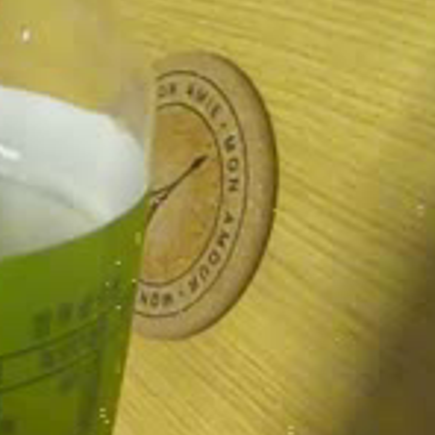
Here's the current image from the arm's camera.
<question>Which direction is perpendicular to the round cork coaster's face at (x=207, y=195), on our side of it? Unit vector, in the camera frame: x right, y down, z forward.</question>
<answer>(-0.78, -0.06, -0.62)</answer>
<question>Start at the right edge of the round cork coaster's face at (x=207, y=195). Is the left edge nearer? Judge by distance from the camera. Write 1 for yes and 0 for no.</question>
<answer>0</answer>
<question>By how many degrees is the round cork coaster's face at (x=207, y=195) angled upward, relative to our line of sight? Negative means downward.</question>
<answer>7</answer>
